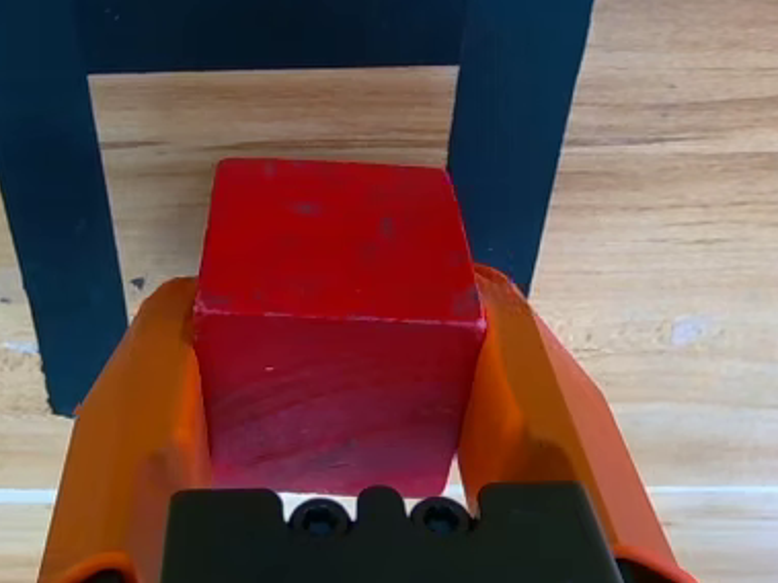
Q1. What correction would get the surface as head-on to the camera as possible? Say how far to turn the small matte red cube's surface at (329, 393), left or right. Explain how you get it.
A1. Normal (right, down, forward): [0.08, 0.61, -0.79]
Result: turn it left by 1 deg

